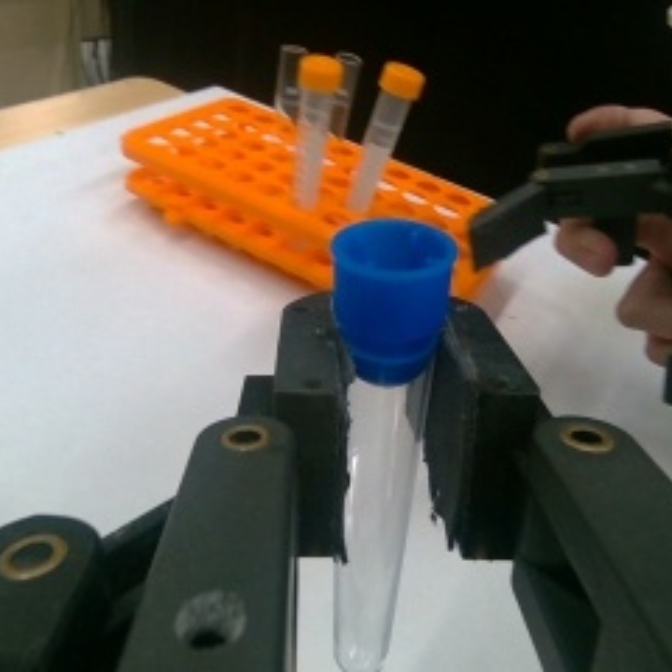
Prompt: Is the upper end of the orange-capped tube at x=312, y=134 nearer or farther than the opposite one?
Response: nearer

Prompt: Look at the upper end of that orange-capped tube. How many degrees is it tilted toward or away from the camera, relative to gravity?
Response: toward the camera by 6 degrees

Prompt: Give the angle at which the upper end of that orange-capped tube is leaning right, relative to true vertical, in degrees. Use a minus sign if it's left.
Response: -3

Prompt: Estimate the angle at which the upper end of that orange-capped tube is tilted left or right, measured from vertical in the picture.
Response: right by 7 degrees

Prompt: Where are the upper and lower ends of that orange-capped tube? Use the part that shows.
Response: x=321, y=55 and x=303, y=208

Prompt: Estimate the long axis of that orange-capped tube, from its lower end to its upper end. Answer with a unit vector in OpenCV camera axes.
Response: x=0.13, y=-0.70, z=-0.71

